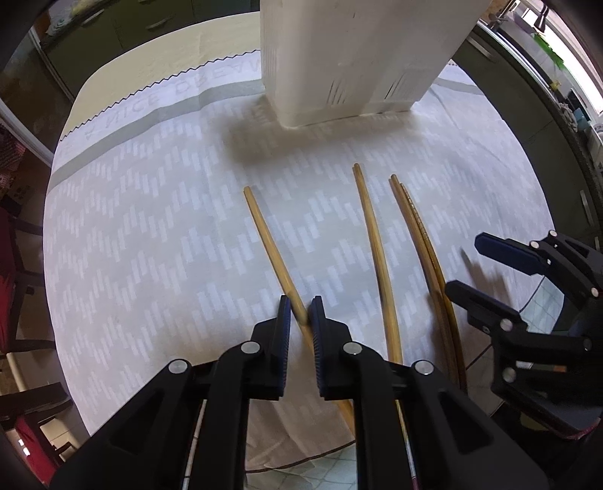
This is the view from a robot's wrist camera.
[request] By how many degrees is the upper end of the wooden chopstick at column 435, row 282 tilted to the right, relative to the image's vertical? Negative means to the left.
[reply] -17
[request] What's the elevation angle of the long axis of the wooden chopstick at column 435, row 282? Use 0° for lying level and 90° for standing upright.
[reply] 1 deg.
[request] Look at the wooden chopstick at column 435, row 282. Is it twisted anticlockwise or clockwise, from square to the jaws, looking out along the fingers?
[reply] Anticlockwise.
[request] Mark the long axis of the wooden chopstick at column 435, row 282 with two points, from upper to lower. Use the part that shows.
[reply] column 391, row 175 and column 460, row 394
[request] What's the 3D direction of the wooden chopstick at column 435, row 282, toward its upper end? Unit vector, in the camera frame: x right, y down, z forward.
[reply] x=-0.34, y=-0.93, z=0.16
